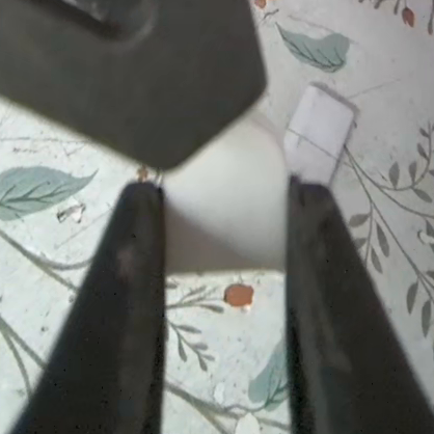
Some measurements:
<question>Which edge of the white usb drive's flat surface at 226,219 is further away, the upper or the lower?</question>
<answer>The lower edge.</answer>
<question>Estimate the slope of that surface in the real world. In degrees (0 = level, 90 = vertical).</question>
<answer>22°.</answer>
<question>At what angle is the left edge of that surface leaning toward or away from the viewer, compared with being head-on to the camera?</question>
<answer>Toward the viewer by 11°.</answer>
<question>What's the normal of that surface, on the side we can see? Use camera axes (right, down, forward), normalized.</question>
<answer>[0.16, 0.47, -0.87]</answer>
